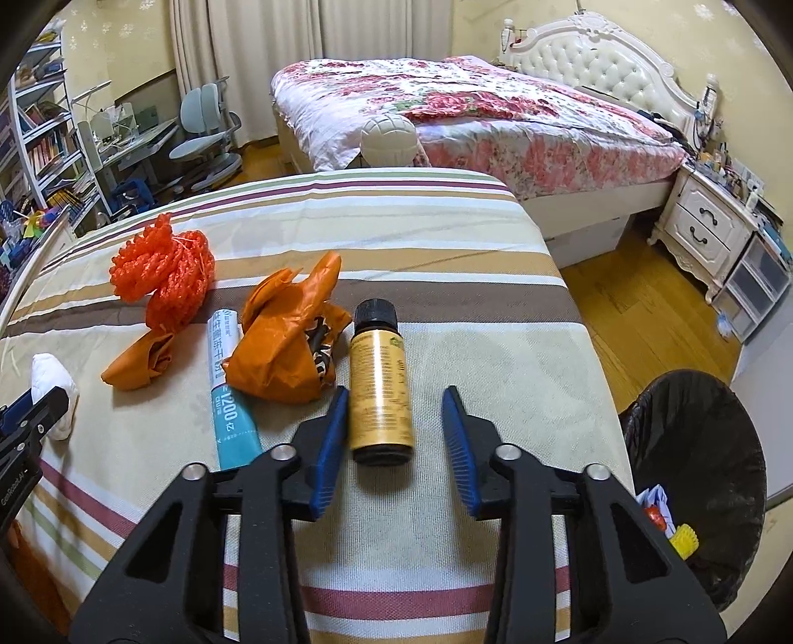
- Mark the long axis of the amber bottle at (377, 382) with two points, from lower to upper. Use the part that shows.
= (383, 466) and (373, 298)
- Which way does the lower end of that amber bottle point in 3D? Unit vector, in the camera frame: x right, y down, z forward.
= [0.09, 0.75, -0.66]
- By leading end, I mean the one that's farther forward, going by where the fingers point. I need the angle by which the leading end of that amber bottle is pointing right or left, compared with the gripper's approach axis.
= Left by 6 deg.
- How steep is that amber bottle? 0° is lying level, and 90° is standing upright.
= 3 deg.
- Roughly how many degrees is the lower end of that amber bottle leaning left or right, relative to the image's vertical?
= Right by 4 deg.
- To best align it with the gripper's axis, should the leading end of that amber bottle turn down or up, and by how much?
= Turn it down by 33 deg.
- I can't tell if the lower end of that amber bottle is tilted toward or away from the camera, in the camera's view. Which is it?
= Toward.
